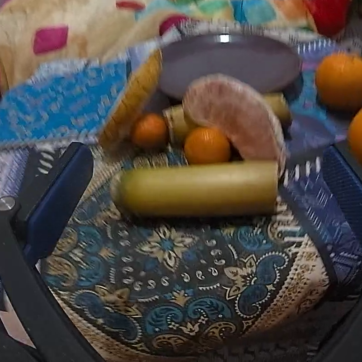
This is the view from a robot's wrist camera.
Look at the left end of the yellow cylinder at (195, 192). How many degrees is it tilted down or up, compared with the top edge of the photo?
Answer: 1° down
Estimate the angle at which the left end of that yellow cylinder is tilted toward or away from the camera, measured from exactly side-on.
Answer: 6° away
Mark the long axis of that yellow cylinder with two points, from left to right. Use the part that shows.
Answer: (112, 190) and (279, 186)
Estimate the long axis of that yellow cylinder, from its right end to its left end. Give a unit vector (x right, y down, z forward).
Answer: (-0.99, 0.02, 0.14)
